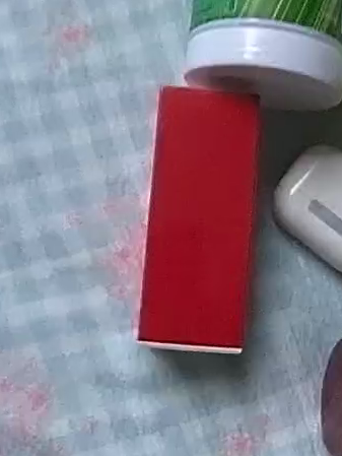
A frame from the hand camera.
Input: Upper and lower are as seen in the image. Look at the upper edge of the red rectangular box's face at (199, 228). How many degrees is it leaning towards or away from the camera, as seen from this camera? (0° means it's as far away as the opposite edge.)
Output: 3 degrees away.
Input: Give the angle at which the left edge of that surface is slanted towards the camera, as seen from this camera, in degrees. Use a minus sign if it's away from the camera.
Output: 5
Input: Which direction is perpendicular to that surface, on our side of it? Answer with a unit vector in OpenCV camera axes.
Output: (0.04, -0.05, -1.00)
